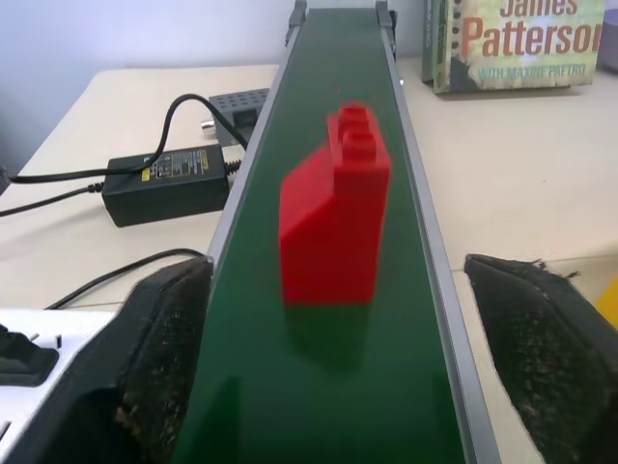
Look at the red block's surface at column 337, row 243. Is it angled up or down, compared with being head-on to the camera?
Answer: Down.
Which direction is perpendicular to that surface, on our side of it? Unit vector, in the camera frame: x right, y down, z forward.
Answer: [0.04, 0.62, -0.79]
